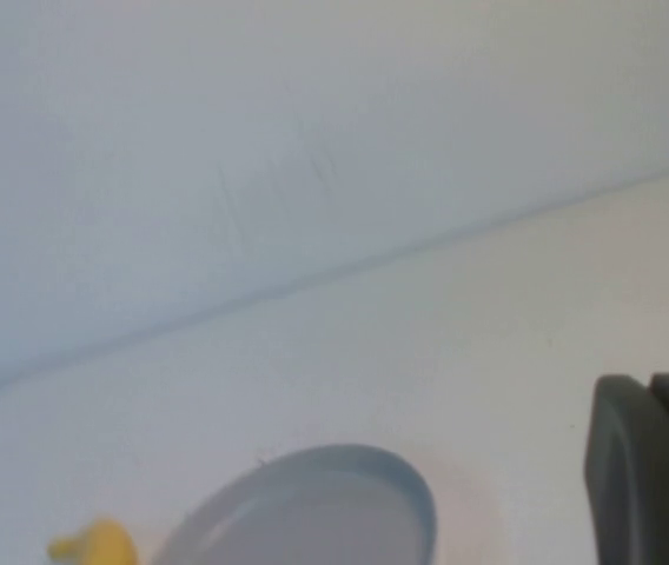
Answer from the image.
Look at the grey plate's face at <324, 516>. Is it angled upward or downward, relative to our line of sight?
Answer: Upward.
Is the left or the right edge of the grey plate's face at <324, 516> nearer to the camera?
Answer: The right edge.
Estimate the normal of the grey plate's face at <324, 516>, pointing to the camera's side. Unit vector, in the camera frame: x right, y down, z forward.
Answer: x=-0.36, y=-0.82, z=-0.44
